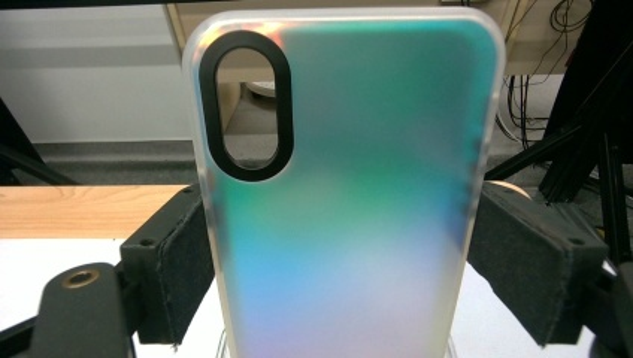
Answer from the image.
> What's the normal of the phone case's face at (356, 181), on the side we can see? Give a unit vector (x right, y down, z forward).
x=0.03, y=0.40, z=-0.92
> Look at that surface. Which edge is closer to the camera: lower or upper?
Upper
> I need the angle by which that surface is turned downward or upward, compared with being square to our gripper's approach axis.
5° down
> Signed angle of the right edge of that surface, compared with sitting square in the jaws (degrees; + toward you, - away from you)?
-1
